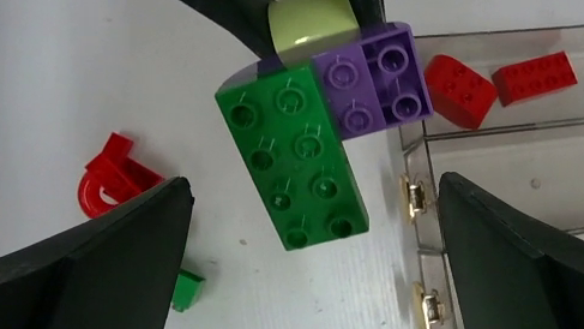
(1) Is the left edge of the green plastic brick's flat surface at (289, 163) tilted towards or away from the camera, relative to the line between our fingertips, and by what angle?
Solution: away from the camera by 1 degree
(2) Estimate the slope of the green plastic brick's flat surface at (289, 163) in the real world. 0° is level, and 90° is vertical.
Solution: 37 degrees
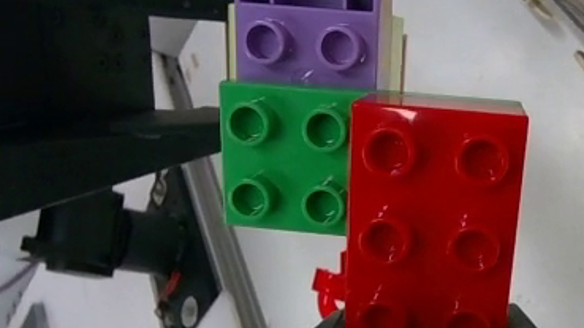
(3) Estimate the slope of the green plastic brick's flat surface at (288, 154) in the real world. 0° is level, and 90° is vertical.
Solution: 45 degrees
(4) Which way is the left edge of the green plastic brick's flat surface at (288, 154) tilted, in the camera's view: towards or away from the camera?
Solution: away from the camera
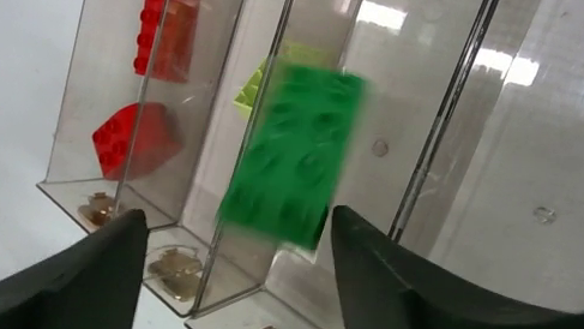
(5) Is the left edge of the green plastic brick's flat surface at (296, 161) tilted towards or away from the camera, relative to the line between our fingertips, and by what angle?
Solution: away from the camera by 8 degrees
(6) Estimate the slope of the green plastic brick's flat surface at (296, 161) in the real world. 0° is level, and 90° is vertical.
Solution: 40 degrees
